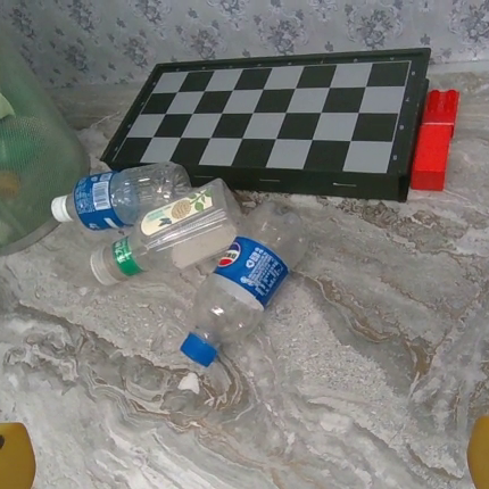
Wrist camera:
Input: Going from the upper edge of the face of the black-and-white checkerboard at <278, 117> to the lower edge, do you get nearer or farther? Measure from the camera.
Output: Nearer
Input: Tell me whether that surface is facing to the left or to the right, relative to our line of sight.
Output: To the left
